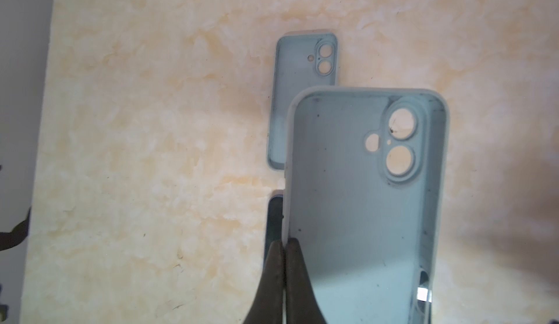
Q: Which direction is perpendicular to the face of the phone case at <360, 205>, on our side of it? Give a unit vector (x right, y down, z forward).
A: x=0.04, y=0.21, z=-0.98
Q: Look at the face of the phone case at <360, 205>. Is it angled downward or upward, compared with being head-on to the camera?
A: downward
